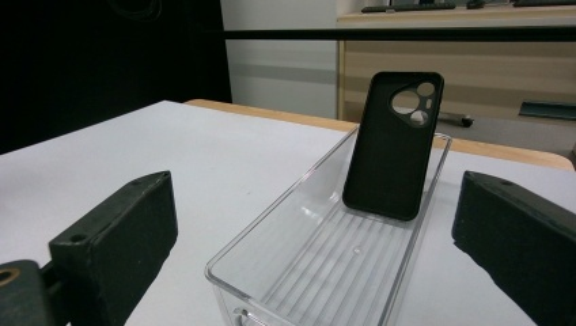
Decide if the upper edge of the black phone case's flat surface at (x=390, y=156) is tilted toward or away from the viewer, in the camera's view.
away from the viewer
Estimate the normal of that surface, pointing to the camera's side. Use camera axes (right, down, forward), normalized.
x=-0.38, y=-0.33, z=-0.86
